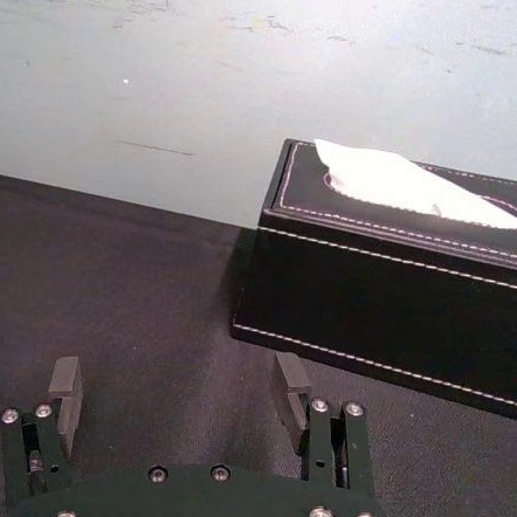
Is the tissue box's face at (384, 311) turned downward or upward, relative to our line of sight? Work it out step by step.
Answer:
Normal (right, down, forward): [-0.15, 0.52, -0.84]
Result: downward
